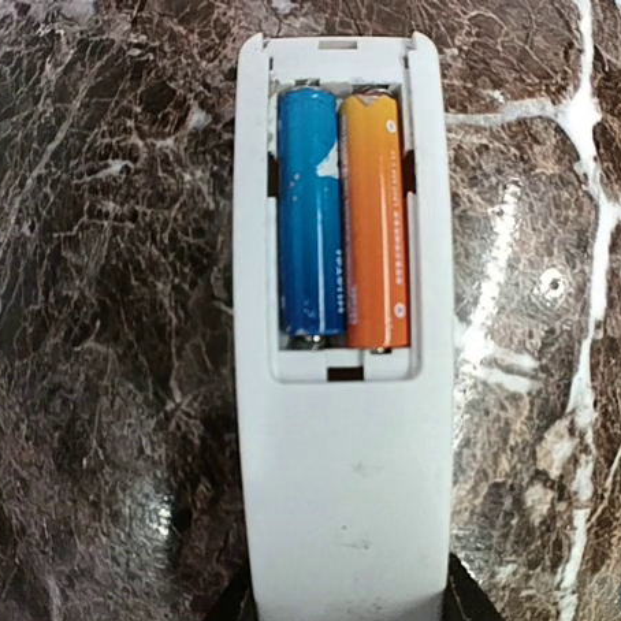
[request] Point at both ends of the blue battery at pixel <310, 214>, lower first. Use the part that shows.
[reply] <316, 341> and <305, 87>
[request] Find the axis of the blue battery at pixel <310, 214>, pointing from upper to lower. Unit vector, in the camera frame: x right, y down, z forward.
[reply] x=0.05, y=1.00, z=-0.01
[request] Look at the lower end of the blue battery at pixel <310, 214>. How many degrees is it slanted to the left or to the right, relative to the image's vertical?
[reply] 3 degrees to the right.
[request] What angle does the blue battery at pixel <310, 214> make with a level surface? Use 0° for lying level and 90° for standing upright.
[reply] 0 degrees.
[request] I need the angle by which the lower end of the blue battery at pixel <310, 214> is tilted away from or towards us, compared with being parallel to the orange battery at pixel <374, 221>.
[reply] 0 degrees.
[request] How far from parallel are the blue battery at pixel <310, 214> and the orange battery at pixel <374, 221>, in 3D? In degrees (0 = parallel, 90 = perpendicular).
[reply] 2 degrees.
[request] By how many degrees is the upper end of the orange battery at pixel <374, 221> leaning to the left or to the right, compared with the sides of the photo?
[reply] 2 degrees to the left.
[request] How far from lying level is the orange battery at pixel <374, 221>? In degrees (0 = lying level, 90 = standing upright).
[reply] 0 degrees.
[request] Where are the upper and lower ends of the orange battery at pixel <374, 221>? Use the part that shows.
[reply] <369, 92> and <378, 349>
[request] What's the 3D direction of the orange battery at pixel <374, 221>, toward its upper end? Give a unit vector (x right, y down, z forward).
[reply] x=-0.02, y=-1.00, z=0.01
